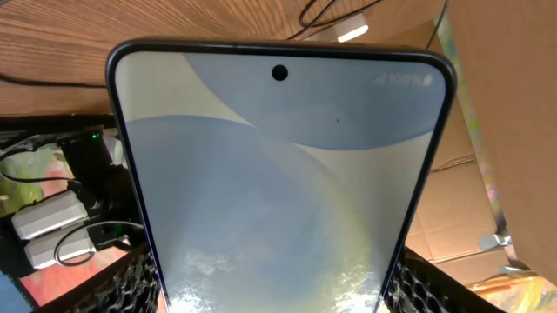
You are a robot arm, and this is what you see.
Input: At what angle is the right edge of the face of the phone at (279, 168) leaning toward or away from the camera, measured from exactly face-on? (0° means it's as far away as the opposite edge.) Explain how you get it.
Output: Normal (right, down, forward): x=-0.02, y=0.46, z=-0.89
Result: Toward the camera by 1 degree.
